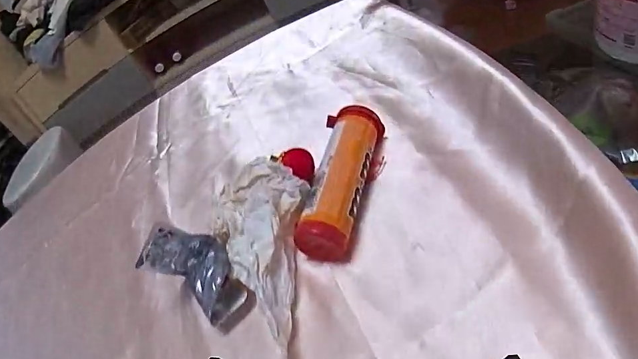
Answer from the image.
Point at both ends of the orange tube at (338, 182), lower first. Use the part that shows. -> (314, 259) and (363, 106)
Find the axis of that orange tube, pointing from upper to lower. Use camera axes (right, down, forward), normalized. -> [-0.26, 0.75, -0.61]
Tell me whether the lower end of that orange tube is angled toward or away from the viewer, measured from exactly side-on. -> Toward
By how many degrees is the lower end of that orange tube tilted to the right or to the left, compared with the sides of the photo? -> 18° left
